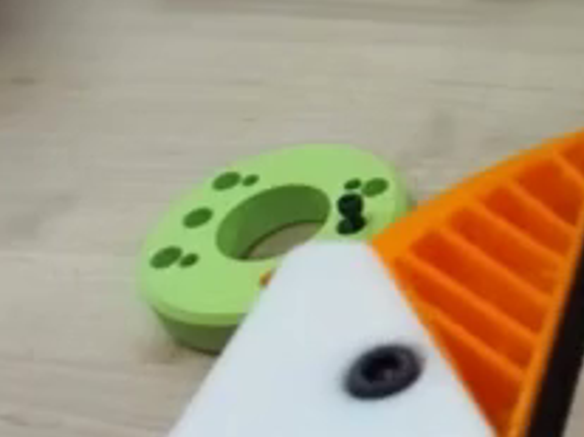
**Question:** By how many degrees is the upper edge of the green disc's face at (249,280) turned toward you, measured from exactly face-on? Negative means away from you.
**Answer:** -46

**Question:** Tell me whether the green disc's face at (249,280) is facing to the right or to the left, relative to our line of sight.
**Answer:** left

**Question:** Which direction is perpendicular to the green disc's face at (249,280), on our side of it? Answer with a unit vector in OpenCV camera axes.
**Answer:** [-0.32, -0.71, -0.63]

